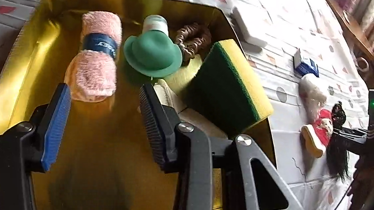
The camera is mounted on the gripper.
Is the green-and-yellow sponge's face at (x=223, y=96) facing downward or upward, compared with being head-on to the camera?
Down

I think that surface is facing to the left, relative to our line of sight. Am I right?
Yes

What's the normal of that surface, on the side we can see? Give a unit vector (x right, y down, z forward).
x=-0.82, y=0.20, z=-0.54

